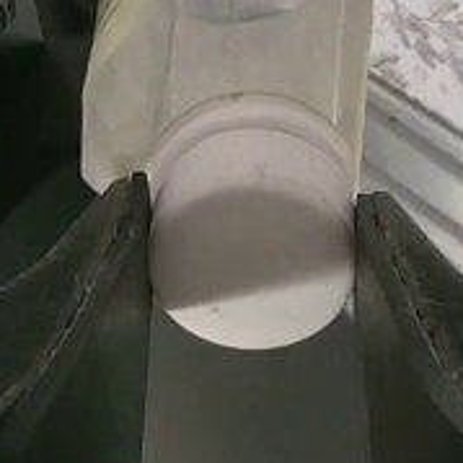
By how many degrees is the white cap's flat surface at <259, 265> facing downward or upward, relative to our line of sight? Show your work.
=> Normal (right, down, forward): x=0.02, y=0.47, z=-0.88
Result: 30° downward
